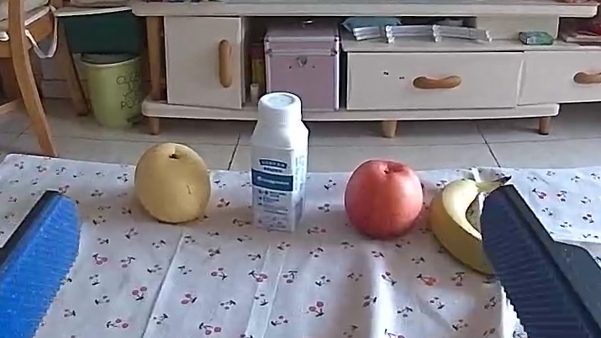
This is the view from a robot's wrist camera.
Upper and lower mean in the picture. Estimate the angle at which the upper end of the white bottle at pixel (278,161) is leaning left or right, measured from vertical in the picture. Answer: 2 degrees right
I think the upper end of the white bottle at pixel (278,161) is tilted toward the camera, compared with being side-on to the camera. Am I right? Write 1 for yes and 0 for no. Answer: 1
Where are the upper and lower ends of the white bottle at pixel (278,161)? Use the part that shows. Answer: (281,92) and (276,231)
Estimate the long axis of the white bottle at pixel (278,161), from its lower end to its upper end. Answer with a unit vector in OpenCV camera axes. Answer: x=0.05, y=-0.90, z=-0.42
